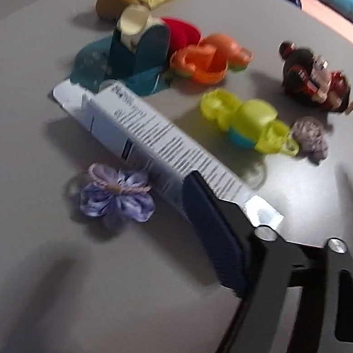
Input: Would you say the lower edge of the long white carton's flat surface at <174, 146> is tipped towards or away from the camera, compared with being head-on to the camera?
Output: towards
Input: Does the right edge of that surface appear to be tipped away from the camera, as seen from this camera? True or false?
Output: true
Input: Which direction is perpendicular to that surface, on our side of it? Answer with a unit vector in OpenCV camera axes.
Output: x=0.31, y=-0.49, z=-0.81
